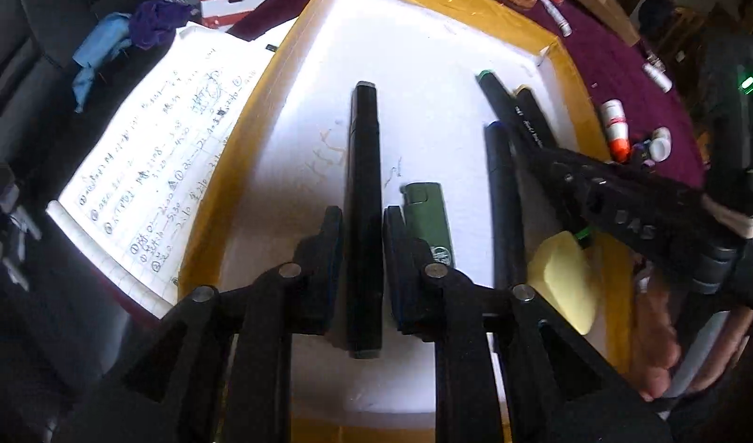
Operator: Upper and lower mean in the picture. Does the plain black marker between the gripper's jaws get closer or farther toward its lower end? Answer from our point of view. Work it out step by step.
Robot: Ends: lower column 363, row 358; upper column 362, row 81
Axis, upper to lower (right, down, forward): x=0.02, y=0.95, z=-0.32
Result: closer
